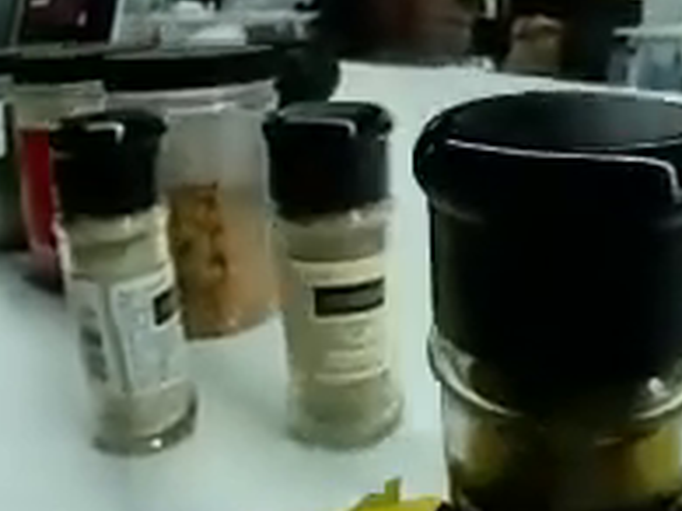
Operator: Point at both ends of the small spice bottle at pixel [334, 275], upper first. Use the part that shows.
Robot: [329, 103] and [349, 447]
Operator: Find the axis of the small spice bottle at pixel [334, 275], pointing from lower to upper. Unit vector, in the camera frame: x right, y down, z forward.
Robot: [-0.04, -0.96, -0.28]
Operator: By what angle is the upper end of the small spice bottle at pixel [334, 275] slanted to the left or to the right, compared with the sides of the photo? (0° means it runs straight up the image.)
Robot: 3 degrees left.
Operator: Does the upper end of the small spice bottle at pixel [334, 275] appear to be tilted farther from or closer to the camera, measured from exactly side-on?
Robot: Closer.
